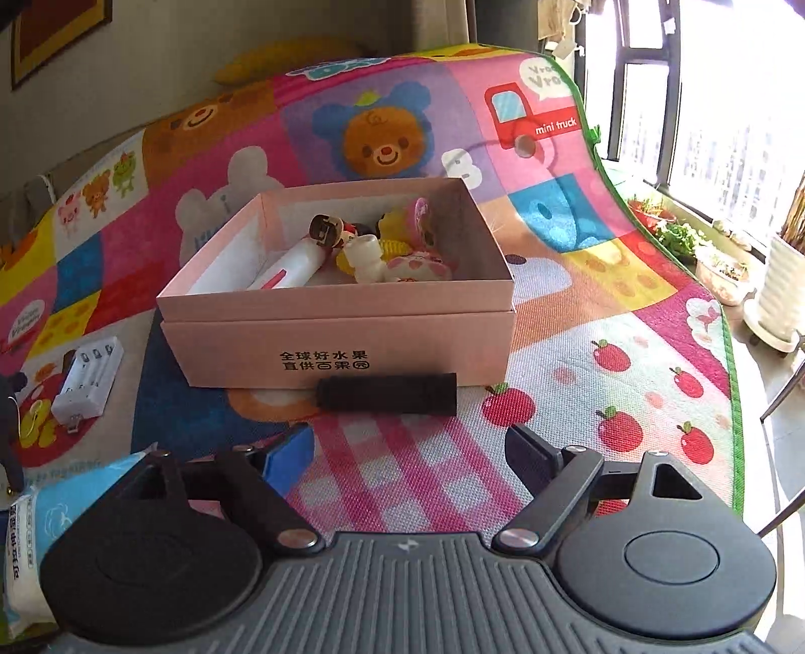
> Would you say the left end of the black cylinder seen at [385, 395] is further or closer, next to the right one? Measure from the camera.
Further
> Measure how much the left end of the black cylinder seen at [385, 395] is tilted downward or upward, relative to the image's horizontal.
0 degrees
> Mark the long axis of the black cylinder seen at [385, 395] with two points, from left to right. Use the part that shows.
[314, 395] and [456, 394]
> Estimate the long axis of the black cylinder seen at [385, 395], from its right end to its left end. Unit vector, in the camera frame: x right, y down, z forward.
x=-0.99, y=0.03, z=0.10
